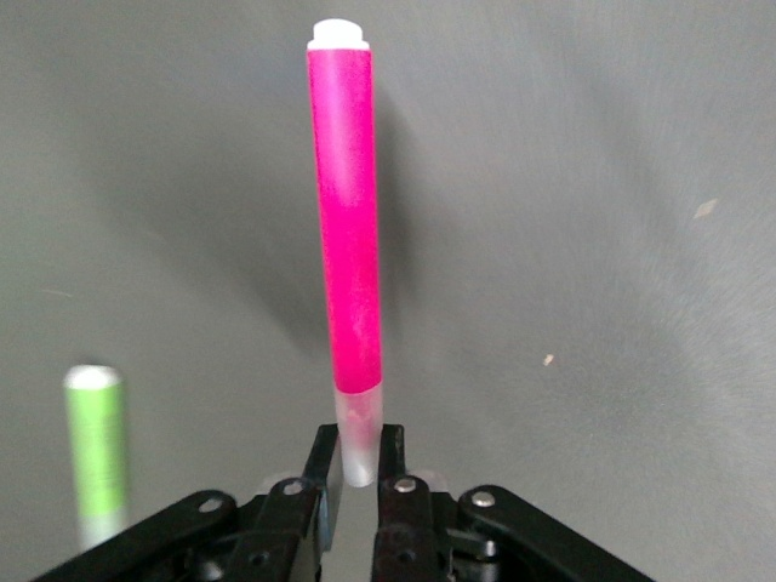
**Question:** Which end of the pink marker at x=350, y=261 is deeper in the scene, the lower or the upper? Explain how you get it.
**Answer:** Ends: upper x=334, y=19; lower x=365, y=486
Axis, lower to upper (right, down, forward): x=-0.03, y=-0.92, z=-0.39
Result: lower

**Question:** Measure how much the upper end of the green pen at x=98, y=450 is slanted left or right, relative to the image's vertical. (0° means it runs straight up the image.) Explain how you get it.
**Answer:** Ends: upper x=93, y=363; lower x=104, y=544
Result: left by 3 degrees

